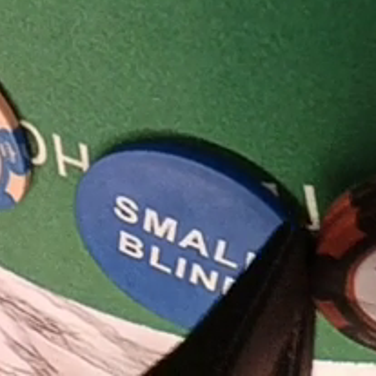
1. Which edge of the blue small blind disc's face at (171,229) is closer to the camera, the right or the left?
right
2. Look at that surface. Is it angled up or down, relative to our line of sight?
down
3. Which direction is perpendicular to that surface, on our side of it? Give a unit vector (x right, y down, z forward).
[-0.39, 0.59, -0.71]
